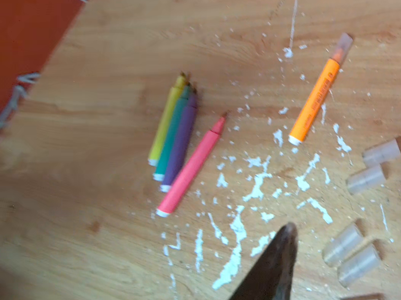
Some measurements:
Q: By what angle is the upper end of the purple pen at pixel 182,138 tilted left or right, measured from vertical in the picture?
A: 16° right
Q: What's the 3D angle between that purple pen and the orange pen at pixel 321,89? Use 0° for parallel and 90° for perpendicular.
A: 26°
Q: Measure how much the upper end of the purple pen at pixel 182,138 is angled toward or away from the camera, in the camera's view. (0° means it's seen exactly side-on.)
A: 14° away from the camera
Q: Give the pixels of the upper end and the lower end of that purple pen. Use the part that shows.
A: 196,89 and 166,192
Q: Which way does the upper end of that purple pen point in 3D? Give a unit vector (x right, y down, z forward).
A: (0.18, -0.96, 0.22)
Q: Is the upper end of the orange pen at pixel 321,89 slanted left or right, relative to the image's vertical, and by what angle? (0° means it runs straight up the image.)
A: 27° right
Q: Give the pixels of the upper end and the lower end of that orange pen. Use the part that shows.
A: 349,35 and 293,144
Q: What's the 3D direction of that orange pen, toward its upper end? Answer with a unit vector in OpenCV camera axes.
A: (0.48, -0.87, -0.12)
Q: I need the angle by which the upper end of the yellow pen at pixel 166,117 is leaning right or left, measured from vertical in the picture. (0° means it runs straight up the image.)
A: 19° right
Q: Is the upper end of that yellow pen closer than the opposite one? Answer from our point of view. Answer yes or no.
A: no
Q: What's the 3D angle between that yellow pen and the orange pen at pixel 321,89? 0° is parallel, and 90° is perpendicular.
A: 26°
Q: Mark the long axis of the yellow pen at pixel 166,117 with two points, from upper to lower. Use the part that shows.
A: 181,72 and 150,165
